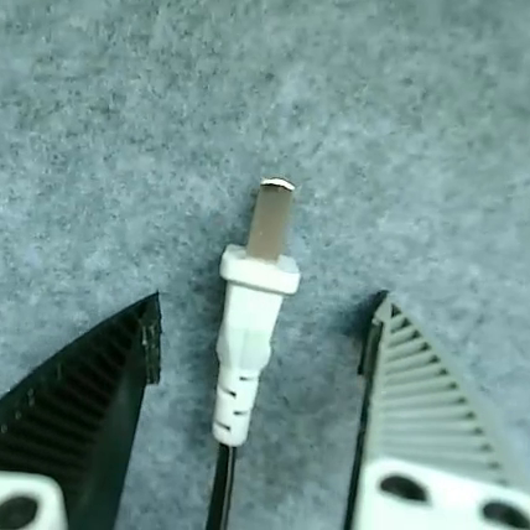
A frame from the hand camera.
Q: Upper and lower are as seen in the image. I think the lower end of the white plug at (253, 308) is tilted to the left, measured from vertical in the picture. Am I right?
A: Yep.
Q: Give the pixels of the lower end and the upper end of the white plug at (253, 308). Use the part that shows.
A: (226, 445) and (277, 179)
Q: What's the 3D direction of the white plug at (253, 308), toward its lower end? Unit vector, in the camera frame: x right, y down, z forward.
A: (-0.19, 0.98, 0.04)
